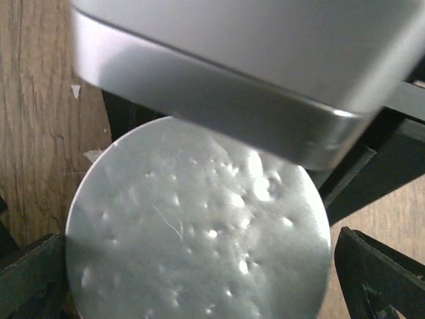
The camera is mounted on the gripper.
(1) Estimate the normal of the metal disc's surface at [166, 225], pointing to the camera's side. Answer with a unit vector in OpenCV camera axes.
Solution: (-0.03, -0.09, -1.00)
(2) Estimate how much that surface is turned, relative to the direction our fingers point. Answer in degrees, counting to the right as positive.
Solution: -4
